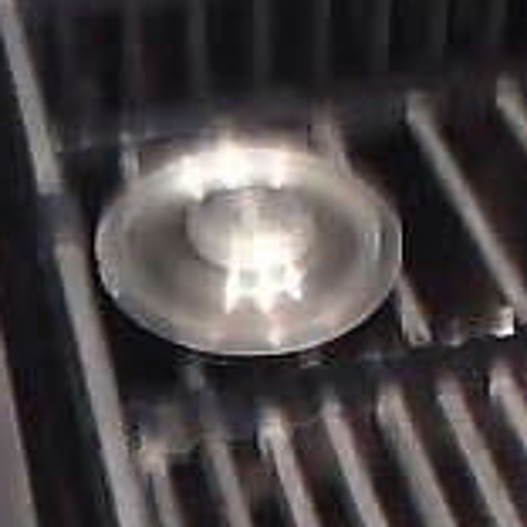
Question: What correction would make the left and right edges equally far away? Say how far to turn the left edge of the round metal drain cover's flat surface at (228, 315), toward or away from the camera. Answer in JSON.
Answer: {"turn": "away", "degrees": 1}

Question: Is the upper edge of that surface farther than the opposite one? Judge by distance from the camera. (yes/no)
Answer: yes

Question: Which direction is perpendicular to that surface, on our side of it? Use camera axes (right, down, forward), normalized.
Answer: x=0.02, y=-0.69, z=-0.73

